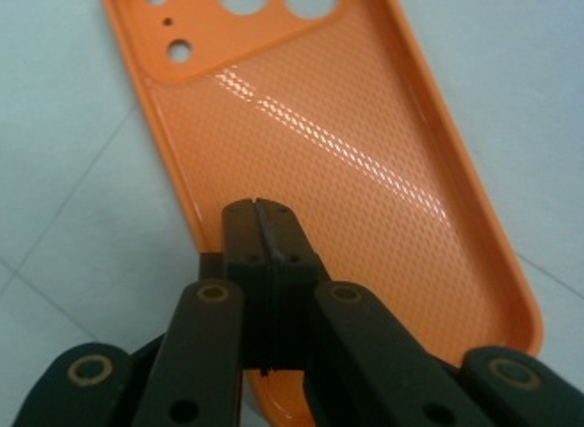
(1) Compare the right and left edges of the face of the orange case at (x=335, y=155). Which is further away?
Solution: right
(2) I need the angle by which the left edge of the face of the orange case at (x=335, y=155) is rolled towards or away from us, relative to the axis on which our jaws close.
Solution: away by 7 degrees
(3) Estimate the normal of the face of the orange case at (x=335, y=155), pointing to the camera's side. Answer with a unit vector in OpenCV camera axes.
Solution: [0.07, -0.05, -1.00]
